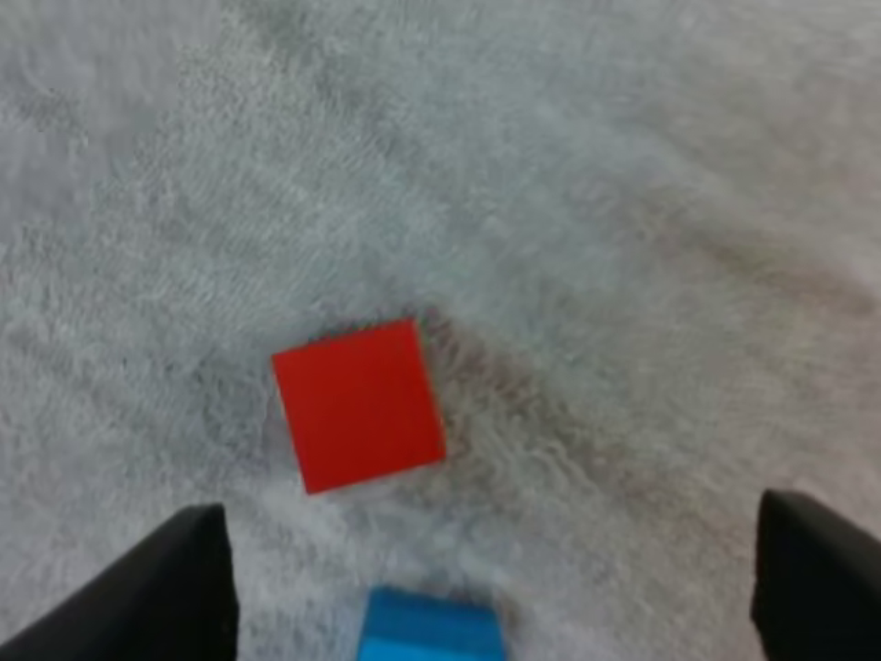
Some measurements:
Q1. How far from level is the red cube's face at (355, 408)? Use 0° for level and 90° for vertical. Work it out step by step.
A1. Normal (right, down, forward): [0.05, -0.01, -1.00]
Up: [0.04, 0.00, -1.00]
Result: 1 degree

